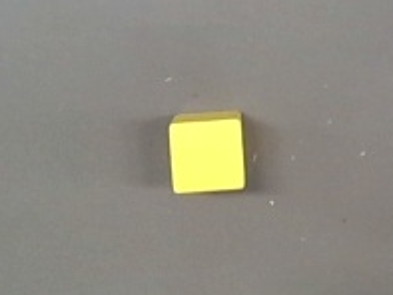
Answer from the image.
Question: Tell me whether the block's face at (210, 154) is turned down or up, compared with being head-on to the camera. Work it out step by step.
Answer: Normal (right, down, forward): (-0.09, 0.16, -0.98)
Result: down

